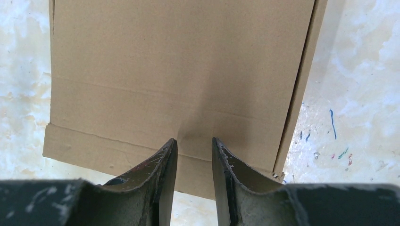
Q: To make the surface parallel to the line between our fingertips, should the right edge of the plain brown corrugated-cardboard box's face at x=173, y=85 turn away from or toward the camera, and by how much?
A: turn it away from the camera by 13°
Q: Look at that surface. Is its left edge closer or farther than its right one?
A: farther
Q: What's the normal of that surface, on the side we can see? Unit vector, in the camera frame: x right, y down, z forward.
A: (-0.22, 0.13, -0.97)
